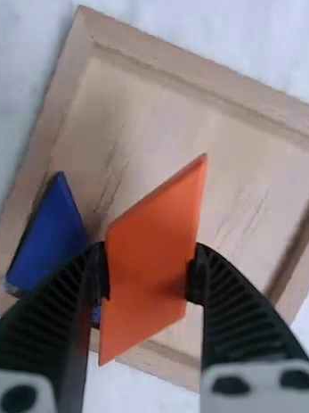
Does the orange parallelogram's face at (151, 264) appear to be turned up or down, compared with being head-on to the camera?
Down.
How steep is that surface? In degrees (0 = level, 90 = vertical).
16 deg.
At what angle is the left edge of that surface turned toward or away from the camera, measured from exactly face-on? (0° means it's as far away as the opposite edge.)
0 deg.
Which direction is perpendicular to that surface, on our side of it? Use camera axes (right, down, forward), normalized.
x=0.00, y=0.45, z=-0.89
